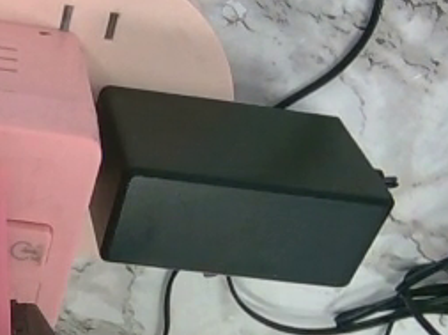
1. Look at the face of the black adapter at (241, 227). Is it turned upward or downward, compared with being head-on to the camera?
downward
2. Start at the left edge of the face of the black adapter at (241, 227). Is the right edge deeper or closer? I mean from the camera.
deeper
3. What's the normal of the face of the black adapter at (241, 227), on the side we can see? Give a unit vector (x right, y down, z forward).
x=0.24, y=0.53, z=-0.81
